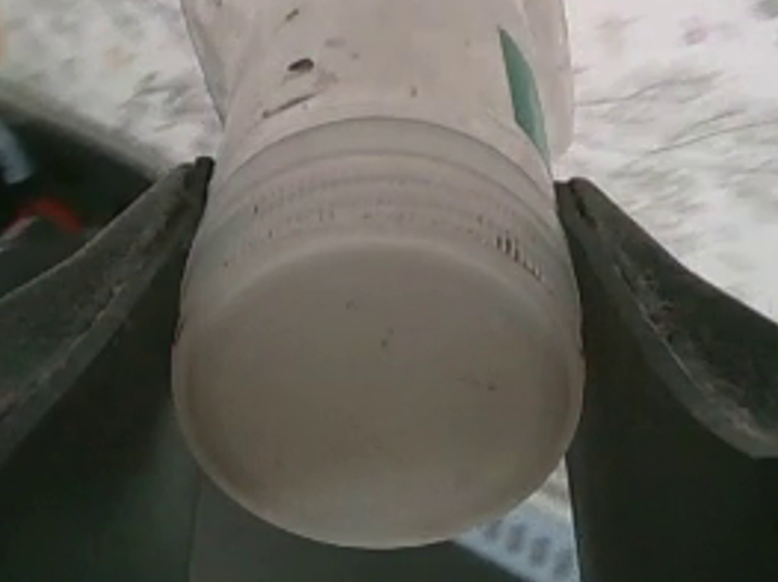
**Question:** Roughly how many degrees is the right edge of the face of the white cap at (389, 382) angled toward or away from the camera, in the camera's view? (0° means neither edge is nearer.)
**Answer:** 0°

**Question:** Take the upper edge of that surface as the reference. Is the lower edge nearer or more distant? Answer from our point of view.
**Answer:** more distant

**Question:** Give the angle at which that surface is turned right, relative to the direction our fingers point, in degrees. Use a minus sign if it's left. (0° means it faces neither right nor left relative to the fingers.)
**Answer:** 0

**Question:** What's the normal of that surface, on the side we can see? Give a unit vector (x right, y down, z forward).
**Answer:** (0.00, 0.55, -0.84)

